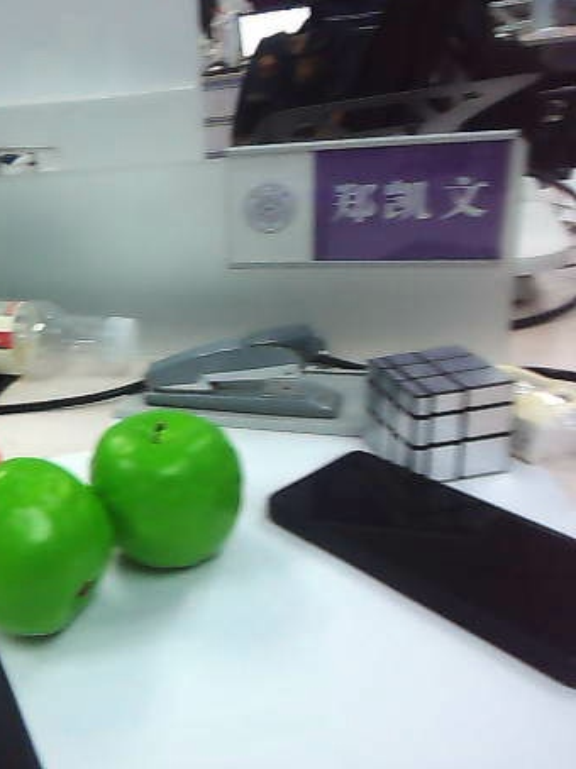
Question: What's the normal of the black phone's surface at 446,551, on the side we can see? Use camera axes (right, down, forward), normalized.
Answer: x=-0.03, y=-0.90, z=-0.44

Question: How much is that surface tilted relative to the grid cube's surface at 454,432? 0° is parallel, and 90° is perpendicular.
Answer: 88°

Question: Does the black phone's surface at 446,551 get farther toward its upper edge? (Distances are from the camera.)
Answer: yes

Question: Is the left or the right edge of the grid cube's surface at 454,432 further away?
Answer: right

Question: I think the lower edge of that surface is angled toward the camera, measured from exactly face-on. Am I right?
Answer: no

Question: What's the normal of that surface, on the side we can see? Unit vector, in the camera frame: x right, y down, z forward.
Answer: x=0.35, y=0.38, z=-0.86

